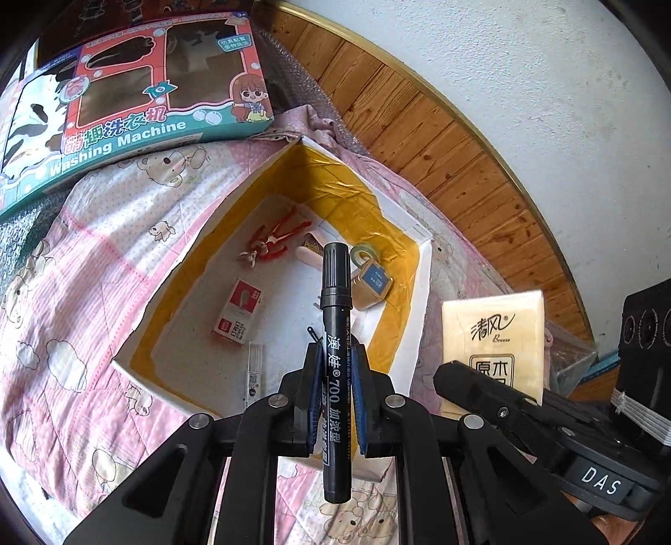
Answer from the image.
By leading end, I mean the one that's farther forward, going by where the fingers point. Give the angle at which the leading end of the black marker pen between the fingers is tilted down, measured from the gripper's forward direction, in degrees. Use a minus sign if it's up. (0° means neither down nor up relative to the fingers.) -56
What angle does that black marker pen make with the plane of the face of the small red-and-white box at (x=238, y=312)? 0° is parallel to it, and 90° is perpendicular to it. 4°
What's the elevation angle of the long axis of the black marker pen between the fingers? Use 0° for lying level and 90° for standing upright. 4°
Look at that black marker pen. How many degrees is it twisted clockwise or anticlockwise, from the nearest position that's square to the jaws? 0°
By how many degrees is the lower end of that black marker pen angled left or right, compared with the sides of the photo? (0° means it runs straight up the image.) 0°
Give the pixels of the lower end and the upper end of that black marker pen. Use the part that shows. (x=337, y=503) and (x=336, y=242)
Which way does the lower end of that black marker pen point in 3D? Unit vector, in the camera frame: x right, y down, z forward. [0.00, 0.93, -0.37]
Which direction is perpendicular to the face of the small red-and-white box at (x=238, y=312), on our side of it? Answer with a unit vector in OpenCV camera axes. [0.51, -0.38, -0.77]
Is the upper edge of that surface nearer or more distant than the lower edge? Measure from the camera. more distant
